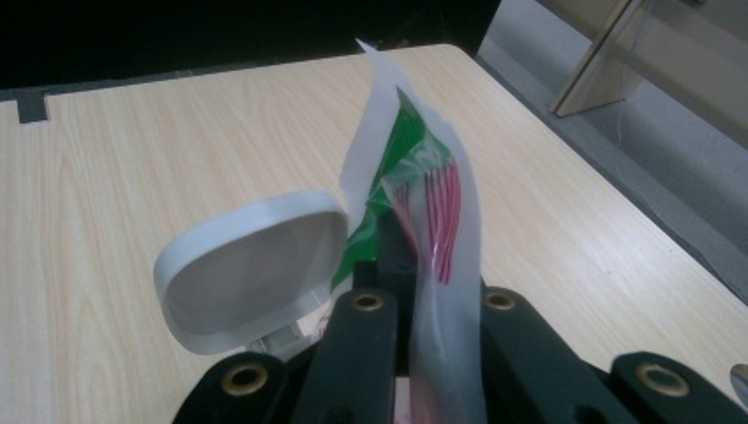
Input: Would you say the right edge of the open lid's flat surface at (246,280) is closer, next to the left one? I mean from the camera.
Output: no
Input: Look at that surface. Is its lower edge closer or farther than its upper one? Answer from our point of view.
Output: farther
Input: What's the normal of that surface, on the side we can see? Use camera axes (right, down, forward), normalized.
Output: [0.54, 0.72, -0.44]
